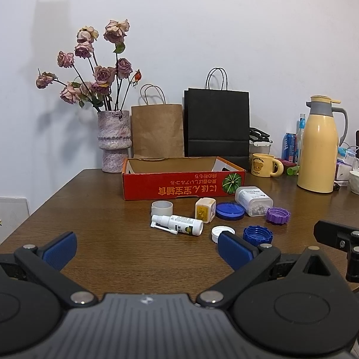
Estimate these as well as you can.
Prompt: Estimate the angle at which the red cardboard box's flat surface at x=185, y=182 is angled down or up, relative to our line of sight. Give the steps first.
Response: Normal (right, down, forward): [0.19, 0.31, -0.93]
Result: down by 20 deg

